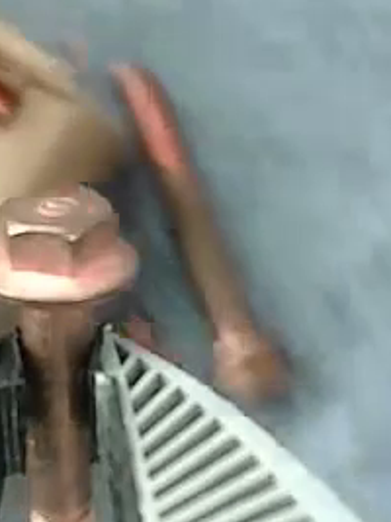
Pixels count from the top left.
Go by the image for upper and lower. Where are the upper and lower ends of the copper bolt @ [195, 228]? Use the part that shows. [132, 58] and [260, 401]
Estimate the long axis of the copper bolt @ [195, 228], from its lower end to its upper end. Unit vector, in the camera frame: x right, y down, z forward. [-0.34, -0.93, 0.17]
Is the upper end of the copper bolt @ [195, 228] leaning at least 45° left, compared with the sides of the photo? nope
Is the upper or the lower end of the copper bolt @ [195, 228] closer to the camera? the lower end
